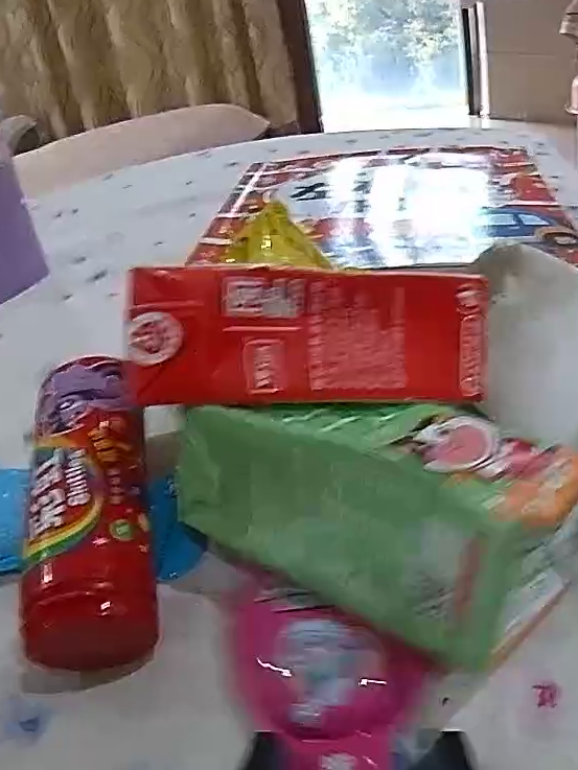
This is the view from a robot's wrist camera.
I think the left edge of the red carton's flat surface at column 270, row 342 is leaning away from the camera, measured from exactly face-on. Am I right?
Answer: nope
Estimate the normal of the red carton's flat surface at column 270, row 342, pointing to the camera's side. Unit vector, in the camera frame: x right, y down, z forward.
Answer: x=0.25, y=0.02, z=-0.97
